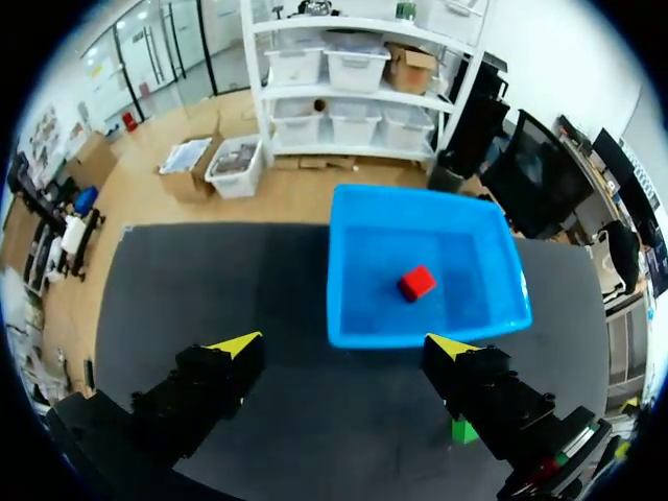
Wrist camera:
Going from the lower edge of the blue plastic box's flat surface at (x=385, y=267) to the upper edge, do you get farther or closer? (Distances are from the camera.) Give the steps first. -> Normal (right, down, forward): [0.03, -0.44, -0.90]
Result: farther
